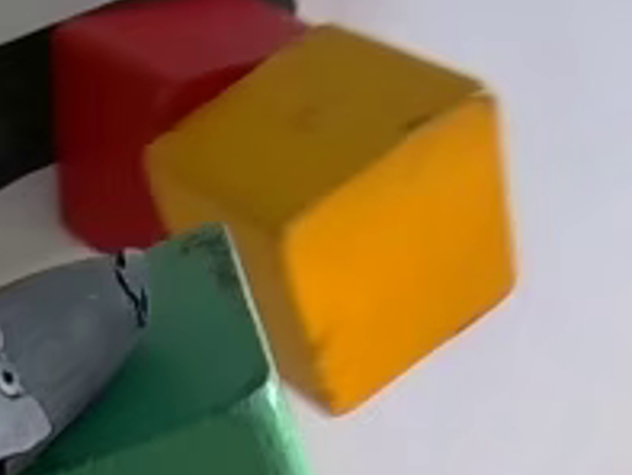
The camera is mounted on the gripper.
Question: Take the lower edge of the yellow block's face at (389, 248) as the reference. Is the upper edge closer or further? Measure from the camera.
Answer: Closer.

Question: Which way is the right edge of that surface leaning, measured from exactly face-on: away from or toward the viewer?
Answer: Away.

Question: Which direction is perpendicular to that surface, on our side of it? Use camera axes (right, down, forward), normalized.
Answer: (0.58, 0.27, -0.77)

